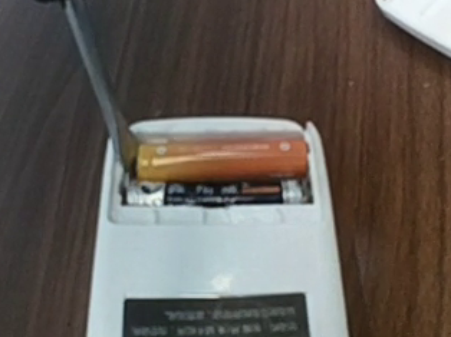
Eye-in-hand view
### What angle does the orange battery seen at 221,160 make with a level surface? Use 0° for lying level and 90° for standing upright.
30 deg

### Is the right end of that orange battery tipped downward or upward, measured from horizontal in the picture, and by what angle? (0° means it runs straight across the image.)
1 deg upward

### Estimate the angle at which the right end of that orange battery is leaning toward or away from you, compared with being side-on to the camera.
1 deg away from me

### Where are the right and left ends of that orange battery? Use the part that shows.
307,158 and 136,162

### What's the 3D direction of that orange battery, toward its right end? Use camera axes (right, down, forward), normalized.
(1.00, -0.02, 0.03)

